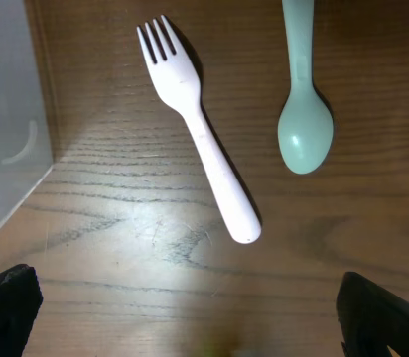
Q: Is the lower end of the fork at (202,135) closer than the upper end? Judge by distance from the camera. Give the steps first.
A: Ends: lower (251,242); upper (149,20)
Axis, upper to lower (right, down, forward): [0.40, 0.82, 0.40]
Result: No.
